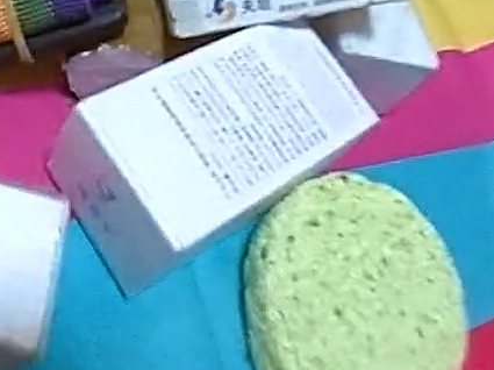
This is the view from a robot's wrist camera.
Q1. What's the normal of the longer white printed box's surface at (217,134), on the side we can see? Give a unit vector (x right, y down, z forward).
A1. (0.47, -0.42, -0.78)

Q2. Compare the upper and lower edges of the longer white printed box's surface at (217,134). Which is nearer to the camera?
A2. the lower edge

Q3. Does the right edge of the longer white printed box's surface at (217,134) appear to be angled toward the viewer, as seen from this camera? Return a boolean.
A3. false

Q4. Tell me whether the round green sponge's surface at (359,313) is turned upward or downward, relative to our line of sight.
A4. upward

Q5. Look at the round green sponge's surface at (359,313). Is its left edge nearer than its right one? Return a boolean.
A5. true

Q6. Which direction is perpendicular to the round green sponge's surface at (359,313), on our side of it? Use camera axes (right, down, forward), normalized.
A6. (0.48, -0.42, -0.77)

